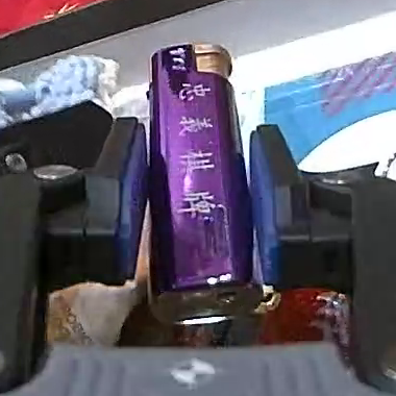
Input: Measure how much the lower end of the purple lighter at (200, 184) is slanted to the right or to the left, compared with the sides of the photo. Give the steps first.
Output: Ends: lower (211, 322); upper (189, 44)
Result: Right by 4 deg.
